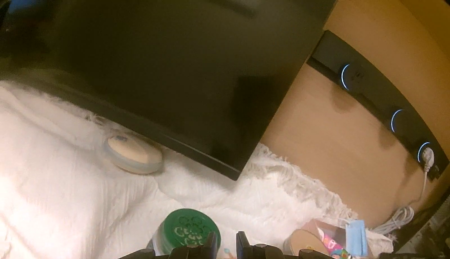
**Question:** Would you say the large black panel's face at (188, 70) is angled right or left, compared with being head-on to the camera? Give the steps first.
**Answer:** Normal (right, down, forward): (-0.14, 0.26, -0.95)
Result: Left.

